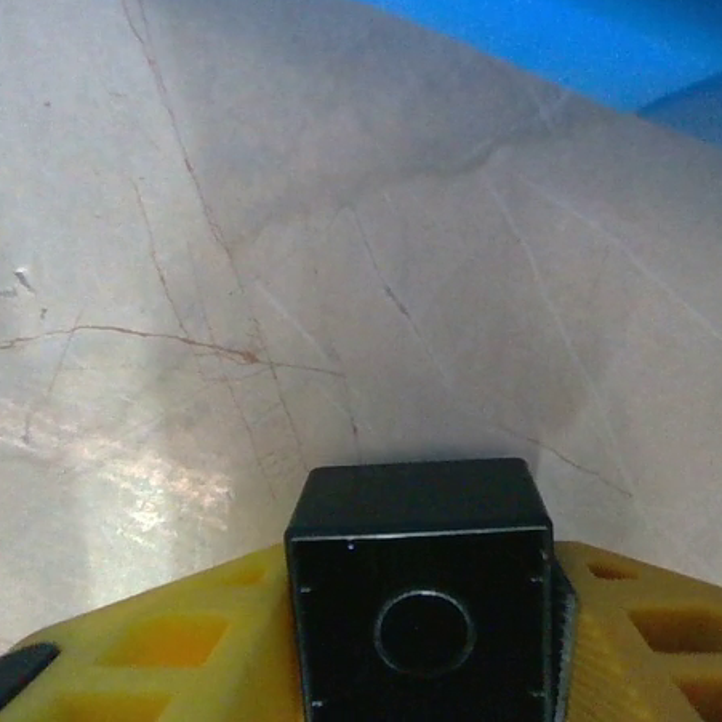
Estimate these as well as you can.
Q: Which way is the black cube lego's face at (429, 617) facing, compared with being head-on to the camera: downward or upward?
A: Downward.
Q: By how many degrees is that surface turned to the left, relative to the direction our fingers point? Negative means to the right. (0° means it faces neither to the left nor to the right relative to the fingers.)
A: 0
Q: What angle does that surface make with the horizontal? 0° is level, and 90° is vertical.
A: 4°.
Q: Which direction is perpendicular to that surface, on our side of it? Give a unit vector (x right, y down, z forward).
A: x=-0.09, y=0.18, z=-0.98
